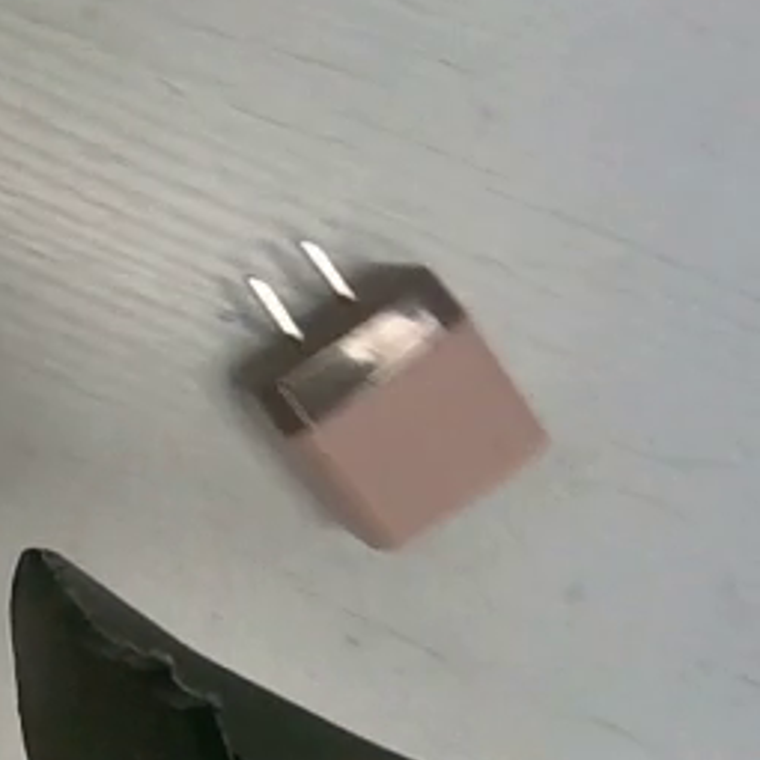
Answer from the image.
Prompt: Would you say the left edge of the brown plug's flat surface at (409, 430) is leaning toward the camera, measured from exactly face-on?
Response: Yes.

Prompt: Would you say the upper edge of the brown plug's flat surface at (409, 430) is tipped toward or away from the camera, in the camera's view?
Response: Toward.

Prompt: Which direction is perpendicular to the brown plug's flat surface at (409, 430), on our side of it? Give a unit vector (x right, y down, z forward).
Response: [0.37, 0.15, -0.92]

